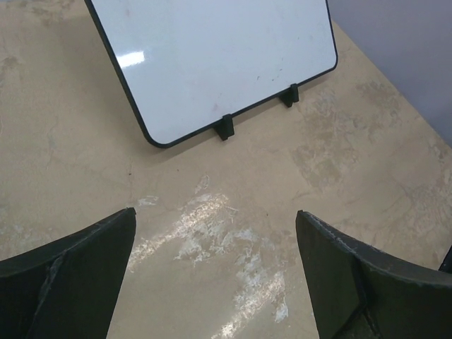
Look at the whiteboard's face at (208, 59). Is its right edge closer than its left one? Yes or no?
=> no
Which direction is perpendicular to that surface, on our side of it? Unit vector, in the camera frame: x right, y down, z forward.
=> x=0.58, y=0.07, z=-0.81
